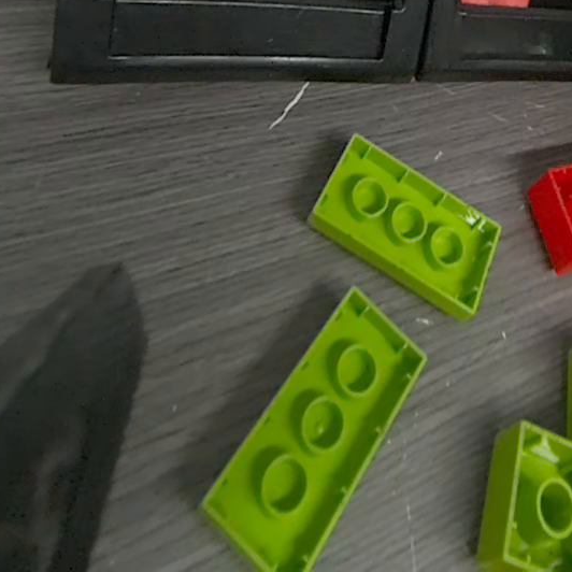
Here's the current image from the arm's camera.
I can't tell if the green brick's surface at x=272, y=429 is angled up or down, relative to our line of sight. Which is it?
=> Up
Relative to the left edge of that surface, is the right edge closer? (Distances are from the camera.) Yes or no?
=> No
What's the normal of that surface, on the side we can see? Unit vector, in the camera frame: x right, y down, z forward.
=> (0.27, -0.27, -0.92)
